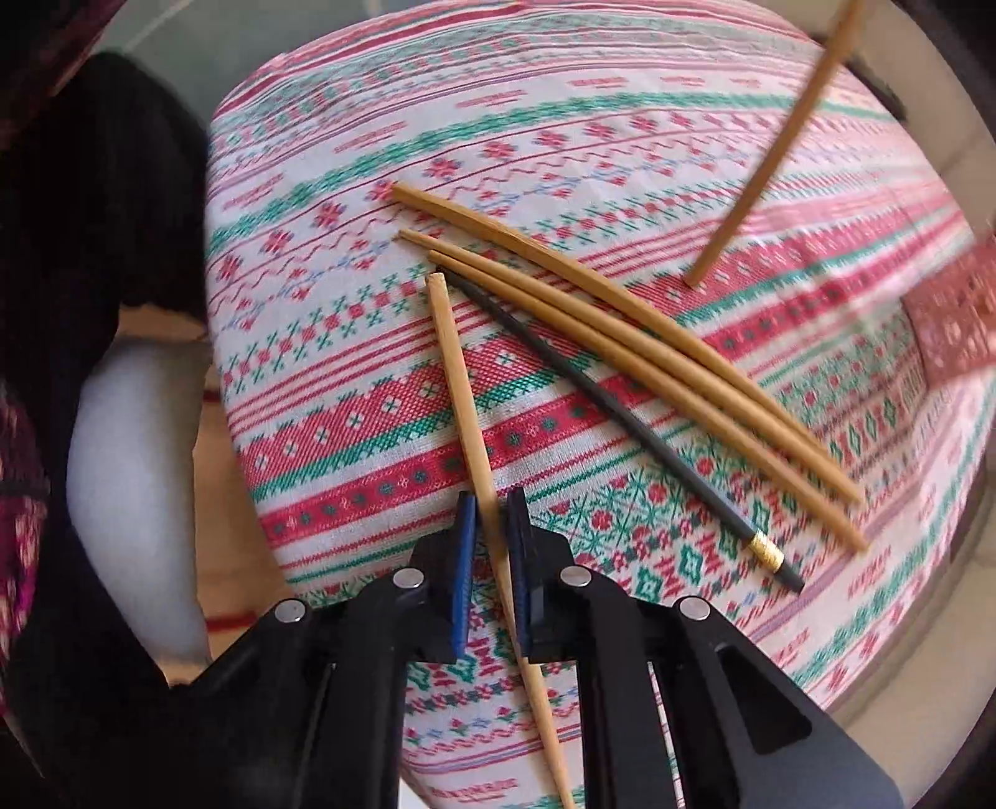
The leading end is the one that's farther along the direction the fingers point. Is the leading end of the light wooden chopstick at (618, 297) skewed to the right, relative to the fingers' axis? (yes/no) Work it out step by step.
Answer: Ends: left (391, 189); right (817, 447)
Axis, right to left (right, down, forward): (-0.83, -0.54, 0.17)
Fingers: (-0.02, -0.24, 0.97)
Result: no
